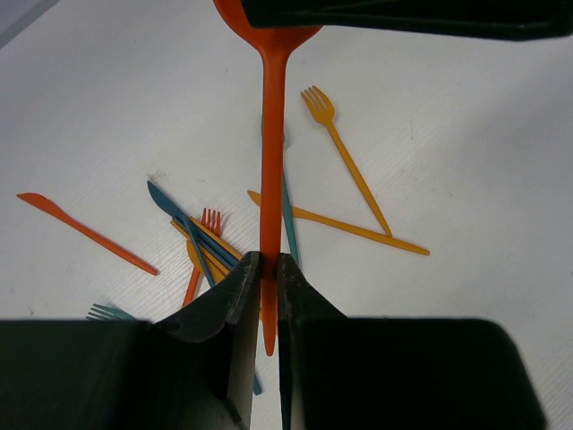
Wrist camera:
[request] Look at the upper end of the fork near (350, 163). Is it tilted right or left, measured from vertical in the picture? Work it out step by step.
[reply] Ends: upper (308, 87); lower (390, 237)
Result: Left.
